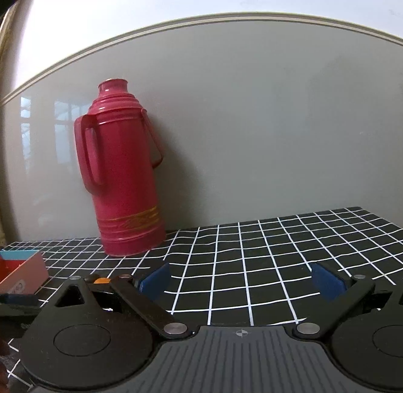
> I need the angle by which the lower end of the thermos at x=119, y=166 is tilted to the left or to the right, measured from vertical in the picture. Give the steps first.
Ends: lower x=136, y=254; upper x=113, y=78
Result: right by 7 deg
